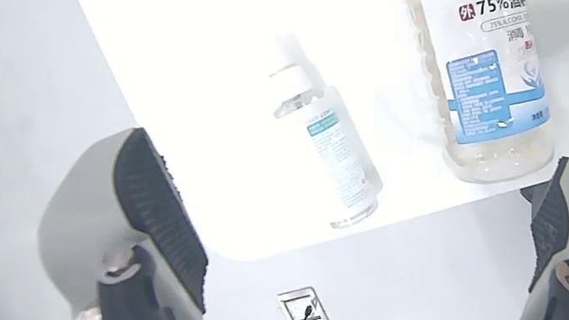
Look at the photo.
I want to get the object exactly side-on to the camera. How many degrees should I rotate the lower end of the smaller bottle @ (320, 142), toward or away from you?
turn it 3° toward me
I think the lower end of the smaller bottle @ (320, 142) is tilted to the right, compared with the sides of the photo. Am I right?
yes
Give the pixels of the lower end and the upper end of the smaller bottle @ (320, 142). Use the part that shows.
(360, 220) and (280, 62)
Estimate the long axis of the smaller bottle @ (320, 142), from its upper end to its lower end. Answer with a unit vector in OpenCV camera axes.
[0.46, 0.89, 0.05]
